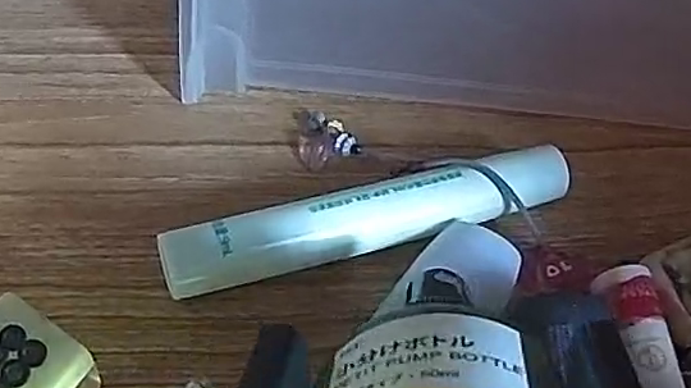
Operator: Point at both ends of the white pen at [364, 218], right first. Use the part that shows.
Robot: [568, 162] and [161, 271]
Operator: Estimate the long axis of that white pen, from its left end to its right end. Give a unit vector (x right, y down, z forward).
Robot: (0.92, -0.23, 0.32)
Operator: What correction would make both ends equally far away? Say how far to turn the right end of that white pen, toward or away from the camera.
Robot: Turn it 21° toward the camera.
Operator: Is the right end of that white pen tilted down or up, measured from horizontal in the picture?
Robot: Up.
